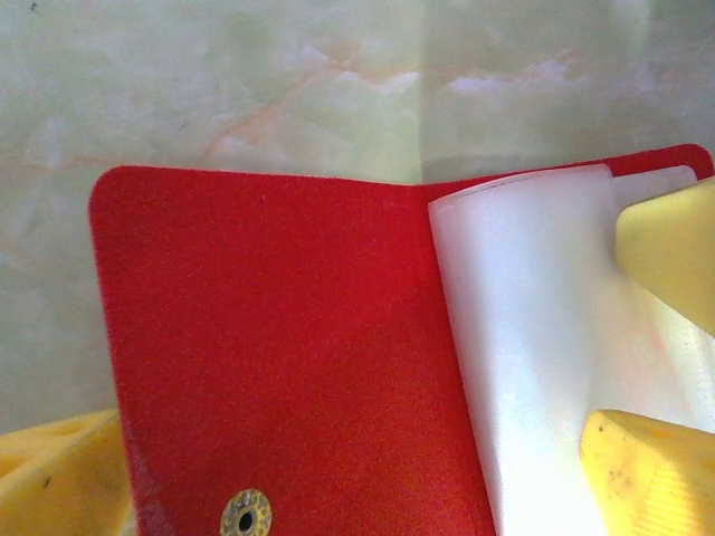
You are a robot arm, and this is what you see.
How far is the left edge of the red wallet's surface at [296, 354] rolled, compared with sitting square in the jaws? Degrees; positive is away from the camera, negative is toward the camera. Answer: -12
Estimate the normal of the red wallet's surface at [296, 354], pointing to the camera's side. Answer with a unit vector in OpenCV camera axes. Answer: [0.19, -0.13, -0.97]
